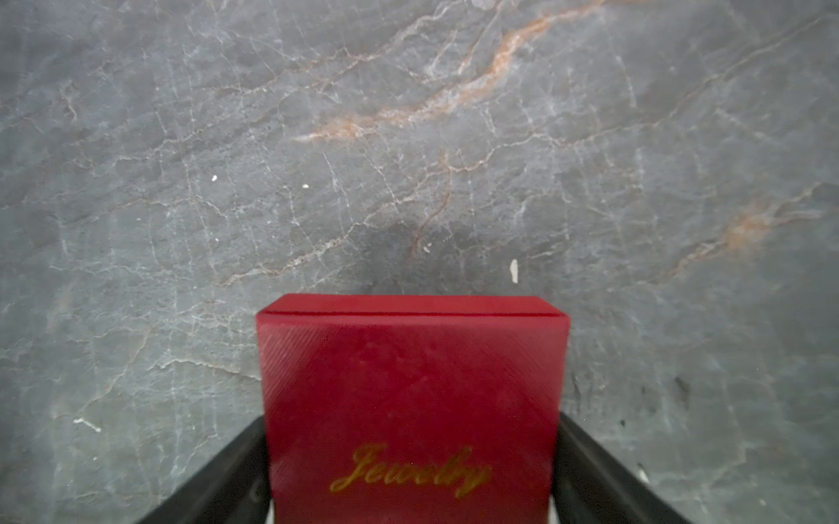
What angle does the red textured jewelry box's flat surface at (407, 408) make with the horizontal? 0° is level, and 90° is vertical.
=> 16 degrees
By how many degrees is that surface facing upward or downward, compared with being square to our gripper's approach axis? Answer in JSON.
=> {"direction": "up", "degrees": 18}
